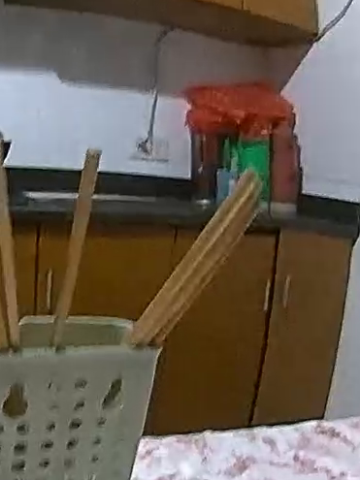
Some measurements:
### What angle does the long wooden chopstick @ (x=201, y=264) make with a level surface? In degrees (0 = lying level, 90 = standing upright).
59 degrees.

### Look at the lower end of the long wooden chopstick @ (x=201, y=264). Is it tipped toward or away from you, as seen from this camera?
Away.

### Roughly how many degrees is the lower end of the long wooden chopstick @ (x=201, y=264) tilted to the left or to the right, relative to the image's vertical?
Left by 36 degrees.

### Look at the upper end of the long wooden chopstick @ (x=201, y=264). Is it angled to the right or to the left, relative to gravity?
Right.

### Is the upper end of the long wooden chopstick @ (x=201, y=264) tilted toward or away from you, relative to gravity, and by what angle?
Toward by 5 degrees.

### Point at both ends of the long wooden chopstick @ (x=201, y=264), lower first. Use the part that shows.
(x=136, y=348) and (x=261, y=178)

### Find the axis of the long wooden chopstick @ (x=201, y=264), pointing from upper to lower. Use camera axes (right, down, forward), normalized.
[-0.59, 0.79, 0.17]

